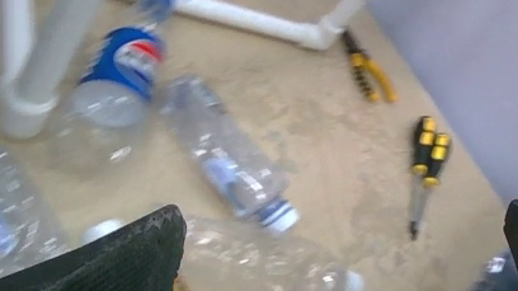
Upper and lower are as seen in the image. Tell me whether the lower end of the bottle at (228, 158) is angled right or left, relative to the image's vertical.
Right.
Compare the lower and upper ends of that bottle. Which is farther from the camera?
The upper end.
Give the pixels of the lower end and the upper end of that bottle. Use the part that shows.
(285, 231) and (169, 82)
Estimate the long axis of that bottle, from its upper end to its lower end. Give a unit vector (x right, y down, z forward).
(0.60, 0.77, -0.20)
